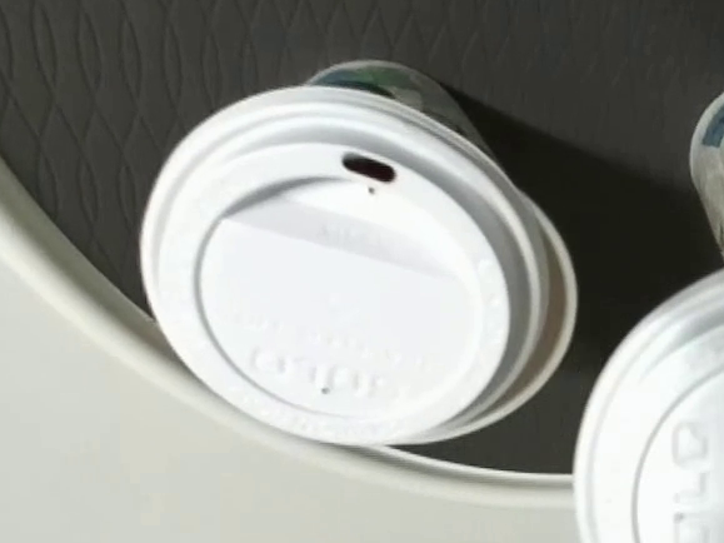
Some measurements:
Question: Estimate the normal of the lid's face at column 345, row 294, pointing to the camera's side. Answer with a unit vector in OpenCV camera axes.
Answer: (-0.24, 0.31, -0.92)

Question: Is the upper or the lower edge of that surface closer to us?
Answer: Upper

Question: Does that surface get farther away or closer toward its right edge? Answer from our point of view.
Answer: Closer

